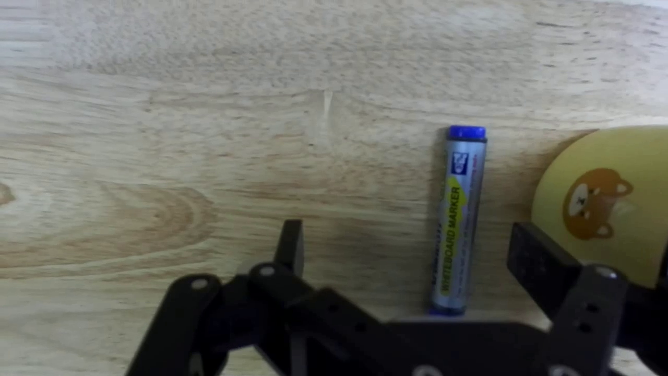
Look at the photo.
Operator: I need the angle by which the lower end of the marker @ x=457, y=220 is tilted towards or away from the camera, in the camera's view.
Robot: Away from the camera by 15°.
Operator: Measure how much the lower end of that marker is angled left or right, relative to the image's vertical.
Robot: Left by 7°.
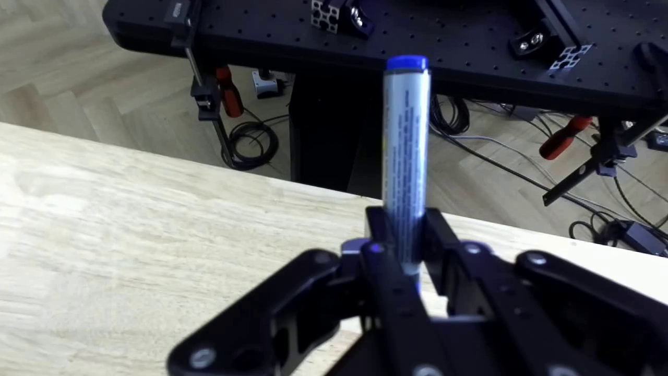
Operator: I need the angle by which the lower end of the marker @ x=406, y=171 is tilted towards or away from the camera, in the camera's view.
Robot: Away from the camera by 12°.
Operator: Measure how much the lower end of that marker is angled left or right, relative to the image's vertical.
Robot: 0°.
